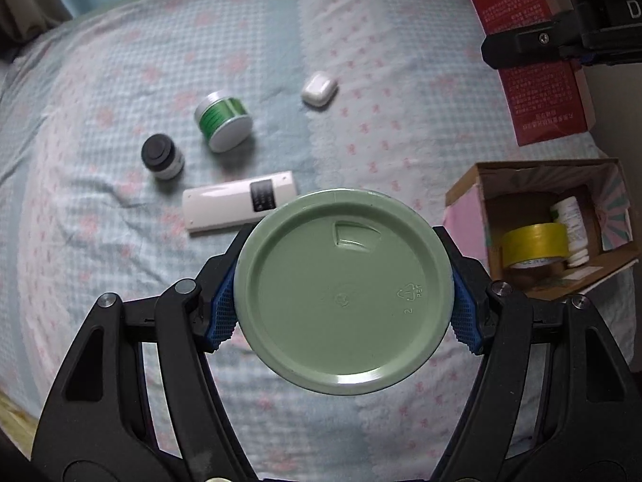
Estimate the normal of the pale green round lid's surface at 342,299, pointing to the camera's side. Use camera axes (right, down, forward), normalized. x=-0.05, y=-0.04, z=-1.00
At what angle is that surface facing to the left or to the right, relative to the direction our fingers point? 1° right
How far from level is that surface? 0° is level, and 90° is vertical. 7°
